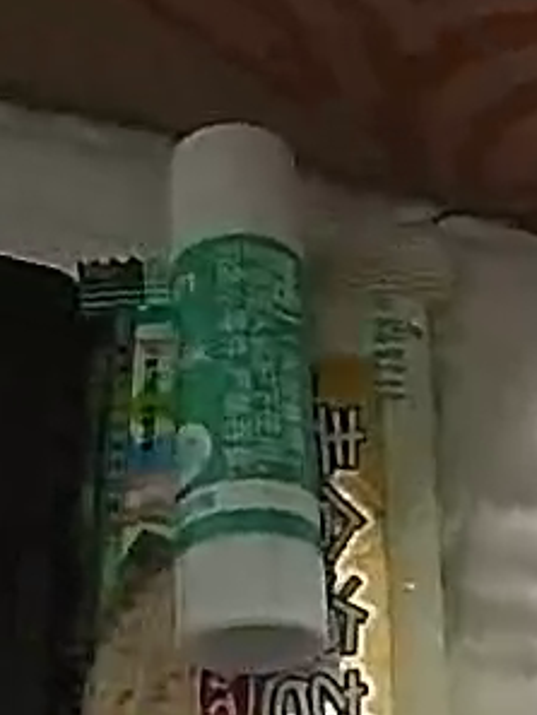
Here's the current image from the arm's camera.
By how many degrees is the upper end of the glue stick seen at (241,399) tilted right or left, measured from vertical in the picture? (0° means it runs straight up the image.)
3 deg left
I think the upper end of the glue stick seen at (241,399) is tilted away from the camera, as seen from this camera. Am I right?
Yep
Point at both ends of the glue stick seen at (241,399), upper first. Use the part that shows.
(227,126) and (254,671)
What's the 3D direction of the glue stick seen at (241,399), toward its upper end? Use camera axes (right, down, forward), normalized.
x=-0.05, y=-0.87, z=0.50
